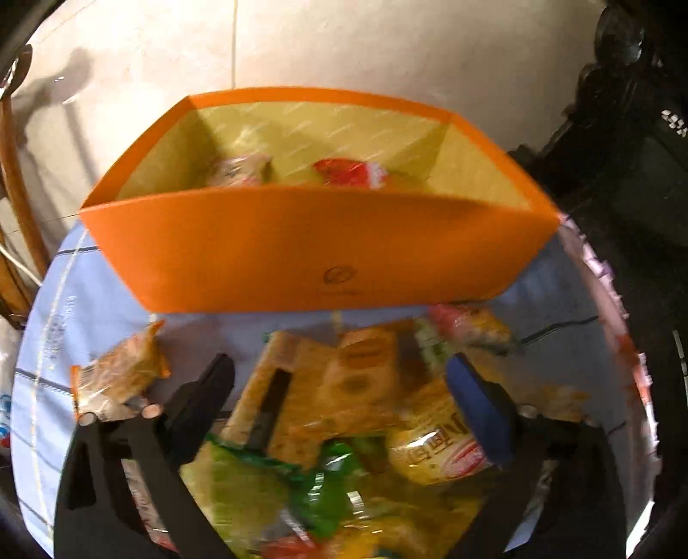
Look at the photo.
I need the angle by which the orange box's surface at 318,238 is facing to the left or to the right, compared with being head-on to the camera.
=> 7° right
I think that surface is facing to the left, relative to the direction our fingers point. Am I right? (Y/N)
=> N
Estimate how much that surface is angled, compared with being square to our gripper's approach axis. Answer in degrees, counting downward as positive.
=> 41
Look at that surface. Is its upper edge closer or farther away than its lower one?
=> closer
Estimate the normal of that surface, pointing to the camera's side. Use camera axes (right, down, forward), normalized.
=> (0.14, 0.82, -0.56)
